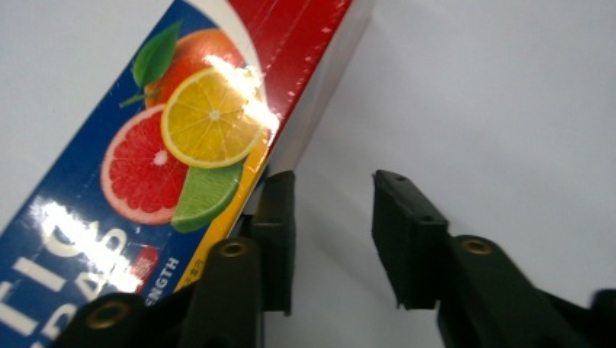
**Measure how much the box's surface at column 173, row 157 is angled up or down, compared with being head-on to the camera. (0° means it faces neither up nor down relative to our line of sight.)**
17 deg up.

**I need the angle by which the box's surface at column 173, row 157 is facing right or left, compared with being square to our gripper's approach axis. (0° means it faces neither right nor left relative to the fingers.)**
5 deg right.

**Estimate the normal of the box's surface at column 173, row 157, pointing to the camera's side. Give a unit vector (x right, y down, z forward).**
x=0.09, y=-0.24, z=-0.97

